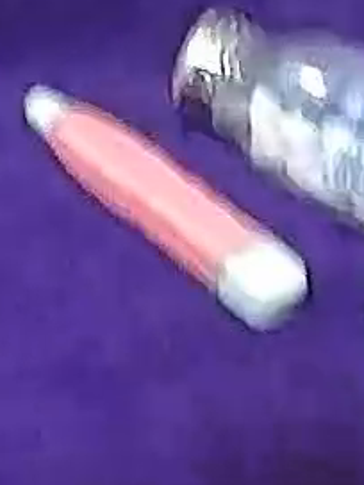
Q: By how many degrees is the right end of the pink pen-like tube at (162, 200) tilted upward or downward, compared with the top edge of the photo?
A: down by 38 deg
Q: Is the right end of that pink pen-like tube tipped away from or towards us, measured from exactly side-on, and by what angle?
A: towards by 31 deg
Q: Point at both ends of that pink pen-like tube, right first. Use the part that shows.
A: (297, 307) and (24, 97)
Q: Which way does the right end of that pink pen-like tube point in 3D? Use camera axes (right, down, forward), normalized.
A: x=0.69, y=0.56, z=-0.47
